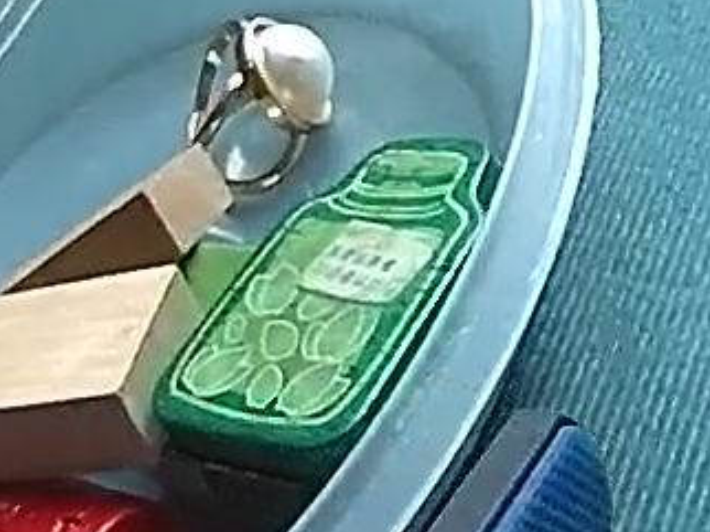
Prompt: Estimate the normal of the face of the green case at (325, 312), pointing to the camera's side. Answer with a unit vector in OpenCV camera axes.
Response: (-0.42, -0.73, -0.54)

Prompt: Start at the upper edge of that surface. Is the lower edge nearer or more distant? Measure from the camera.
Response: nearer

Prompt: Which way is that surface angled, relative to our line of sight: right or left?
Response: left

